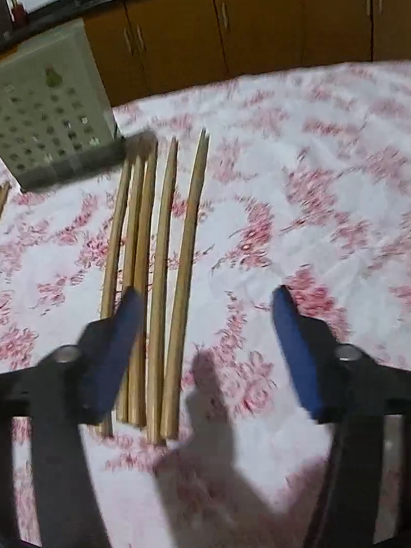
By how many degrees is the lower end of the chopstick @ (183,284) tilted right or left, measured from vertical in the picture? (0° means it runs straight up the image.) left by 7 deg
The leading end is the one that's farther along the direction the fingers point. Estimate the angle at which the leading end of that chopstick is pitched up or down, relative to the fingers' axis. up by 31 deg
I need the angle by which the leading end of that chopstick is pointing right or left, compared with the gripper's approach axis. right by 4 deg
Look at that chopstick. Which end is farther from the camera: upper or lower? the upper end
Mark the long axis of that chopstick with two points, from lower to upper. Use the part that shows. (166,438) and (203,129)
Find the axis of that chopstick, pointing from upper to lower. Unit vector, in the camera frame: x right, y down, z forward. x=-0.06, y=0.83, z=-0.56
